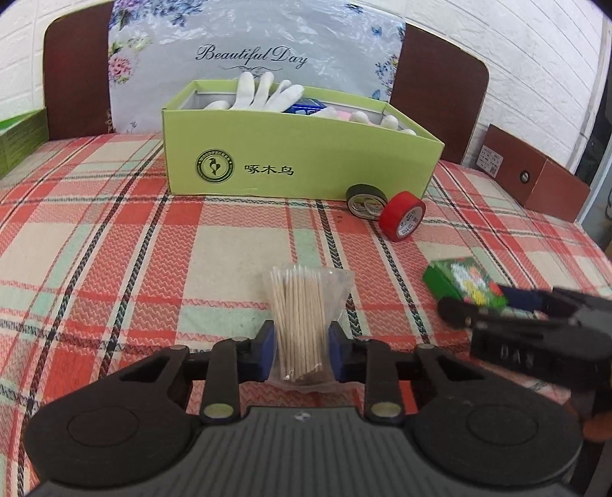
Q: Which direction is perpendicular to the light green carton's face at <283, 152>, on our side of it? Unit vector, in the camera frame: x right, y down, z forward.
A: (0.16, 0.69, -0.71)
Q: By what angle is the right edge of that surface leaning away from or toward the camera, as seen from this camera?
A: 6 degrees away
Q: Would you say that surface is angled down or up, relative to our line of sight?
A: down
